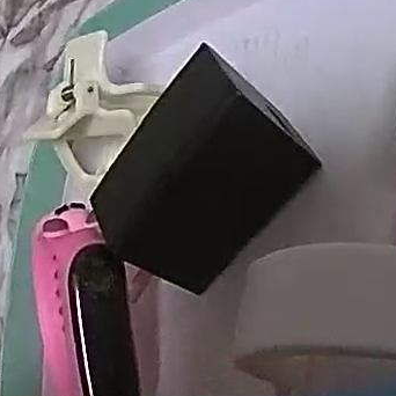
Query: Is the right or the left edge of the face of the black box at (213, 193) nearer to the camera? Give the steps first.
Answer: Normal (right, down, forward): x=0.34, y=0.58, z=-0.74
Result: left
